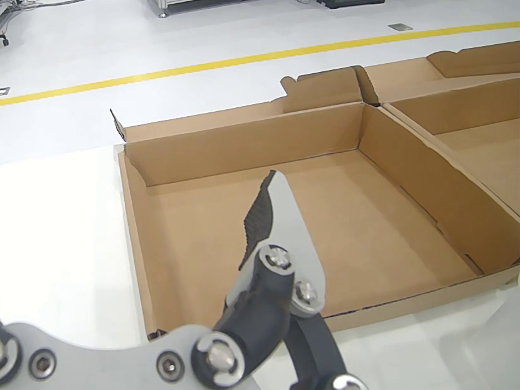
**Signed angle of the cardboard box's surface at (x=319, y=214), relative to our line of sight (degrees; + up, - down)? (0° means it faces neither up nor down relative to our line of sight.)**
42

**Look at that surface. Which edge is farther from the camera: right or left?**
the right edge

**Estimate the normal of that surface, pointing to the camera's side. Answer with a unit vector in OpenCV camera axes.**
(0.14, -0.68, -0.72)

